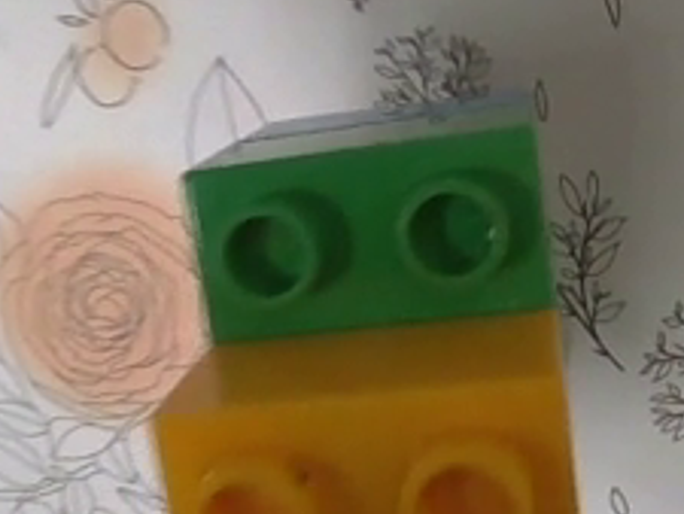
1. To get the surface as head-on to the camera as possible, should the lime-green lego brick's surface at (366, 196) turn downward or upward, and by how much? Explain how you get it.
Normal (right, down, forward): (-0.11, 0.14, -0.98)
Result: Turn it 5° up
